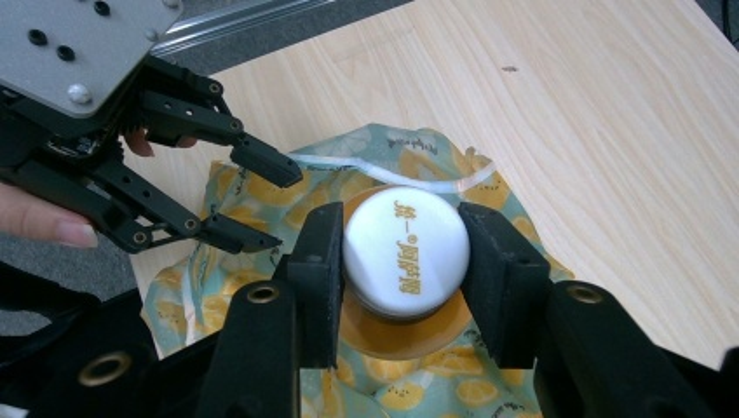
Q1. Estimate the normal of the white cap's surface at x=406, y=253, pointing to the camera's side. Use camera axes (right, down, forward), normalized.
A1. x=0.04, y=-0.32, z=-0.95

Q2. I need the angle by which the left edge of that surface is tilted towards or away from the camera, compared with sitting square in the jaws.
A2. towards the camera by 2°

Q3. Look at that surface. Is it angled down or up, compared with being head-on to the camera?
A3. up

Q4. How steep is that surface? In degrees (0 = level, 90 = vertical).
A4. 3°

